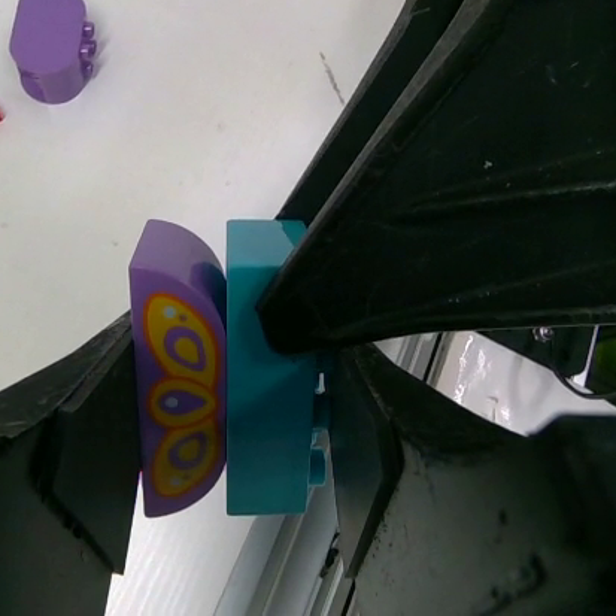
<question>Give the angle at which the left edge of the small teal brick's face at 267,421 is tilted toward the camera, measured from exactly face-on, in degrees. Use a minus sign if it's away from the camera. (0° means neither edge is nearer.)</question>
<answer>4</answer>
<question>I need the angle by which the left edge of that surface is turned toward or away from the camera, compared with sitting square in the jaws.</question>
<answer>toward by 3 degrees</answer>
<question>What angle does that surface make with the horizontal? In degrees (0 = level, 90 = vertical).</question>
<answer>38 degrees</answer>
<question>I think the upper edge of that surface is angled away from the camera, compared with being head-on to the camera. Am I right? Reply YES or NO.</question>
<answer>NO</answer>
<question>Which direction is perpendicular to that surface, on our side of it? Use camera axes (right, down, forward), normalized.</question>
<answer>(0.12, 0.40, -0.91)</answer>
